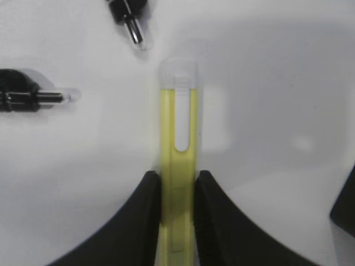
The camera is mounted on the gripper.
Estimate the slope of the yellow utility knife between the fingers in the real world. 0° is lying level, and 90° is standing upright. 3°
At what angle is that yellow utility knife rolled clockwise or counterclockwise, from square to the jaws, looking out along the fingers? Clockwise by 1°
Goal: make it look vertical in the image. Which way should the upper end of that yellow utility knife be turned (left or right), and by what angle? Turn it left by 1°
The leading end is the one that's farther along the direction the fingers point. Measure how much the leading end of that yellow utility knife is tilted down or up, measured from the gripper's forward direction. Up by 71°
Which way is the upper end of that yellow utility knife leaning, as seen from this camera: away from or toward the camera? Toward the camera
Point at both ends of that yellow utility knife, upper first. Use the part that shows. [181, 58] and [177, 265]
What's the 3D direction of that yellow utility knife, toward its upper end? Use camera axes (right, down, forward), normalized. x=0.02, y=-0.99, z=-0.14
